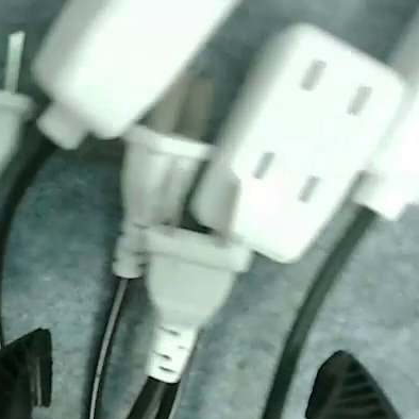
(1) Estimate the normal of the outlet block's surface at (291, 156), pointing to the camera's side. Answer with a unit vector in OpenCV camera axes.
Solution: [0.19, 0.16, -0.97]
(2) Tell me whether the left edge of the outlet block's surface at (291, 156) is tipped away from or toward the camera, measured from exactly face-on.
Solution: Toward the camera.
